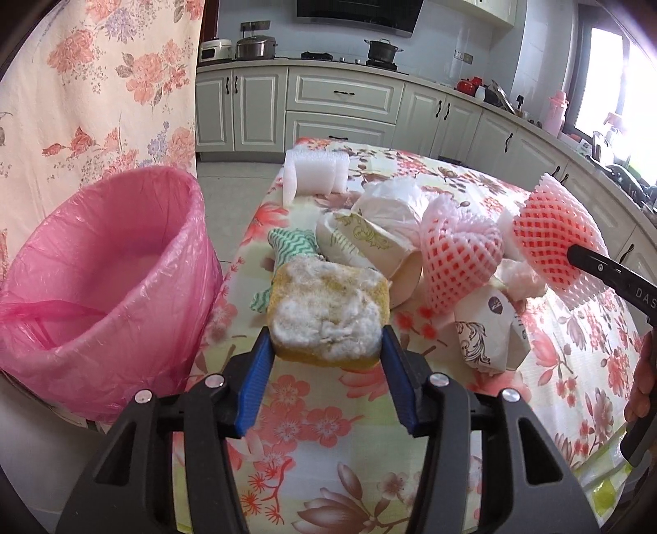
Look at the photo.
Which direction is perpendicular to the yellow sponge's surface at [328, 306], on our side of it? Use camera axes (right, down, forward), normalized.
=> (0.10, -0.61, -0.79)
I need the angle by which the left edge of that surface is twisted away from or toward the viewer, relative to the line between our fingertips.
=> 5° toward the viewer
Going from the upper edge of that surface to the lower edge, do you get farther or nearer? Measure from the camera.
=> nearer
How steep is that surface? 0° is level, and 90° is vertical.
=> 5°
